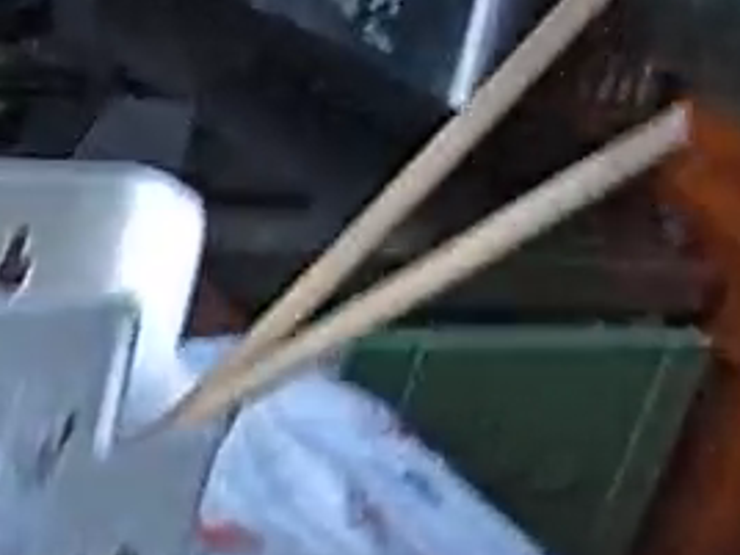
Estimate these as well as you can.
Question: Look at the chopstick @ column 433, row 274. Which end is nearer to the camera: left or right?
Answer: right

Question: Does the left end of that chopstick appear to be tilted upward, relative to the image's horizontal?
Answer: no

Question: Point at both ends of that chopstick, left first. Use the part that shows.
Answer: column 167, row 426 and column 692, row 119

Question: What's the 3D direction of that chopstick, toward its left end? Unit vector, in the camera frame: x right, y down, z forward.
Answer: (-0.86, 0.48, 0.19)

